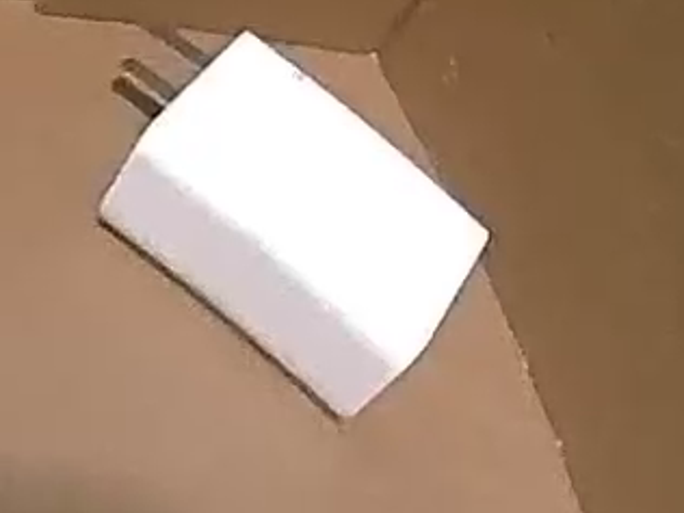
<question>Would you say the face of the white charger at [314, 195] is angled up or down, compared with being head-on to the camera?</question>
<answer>up</answer>
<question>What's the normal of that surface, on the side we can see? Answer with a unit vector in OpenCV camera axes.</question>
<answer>[0.49, -0.53, -0.69]</answer>
